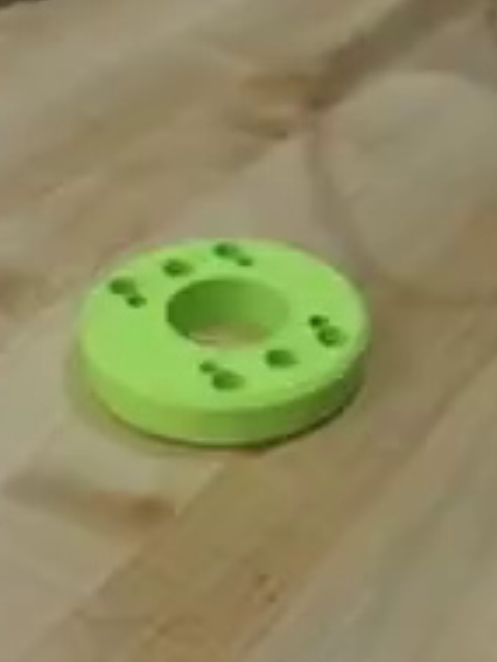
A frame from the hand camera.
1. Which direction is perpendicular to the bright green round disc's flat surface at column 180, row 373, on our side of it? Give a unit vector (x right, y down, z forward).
(0.00, -0.77, -0.63)
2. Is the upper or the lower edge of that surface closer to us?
The lower edge.
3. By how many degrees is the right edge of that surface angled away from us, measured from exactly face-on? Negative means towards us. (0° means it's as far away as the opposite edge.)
-3
